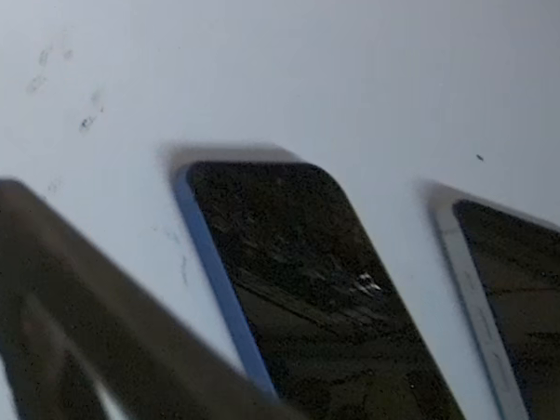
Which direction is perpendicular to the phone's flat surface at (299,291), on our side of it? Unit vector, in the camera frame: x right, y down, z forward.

(0.69, -0.23, -0.68)

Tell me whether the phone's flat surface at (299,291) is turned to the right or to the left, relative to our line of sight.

to the right

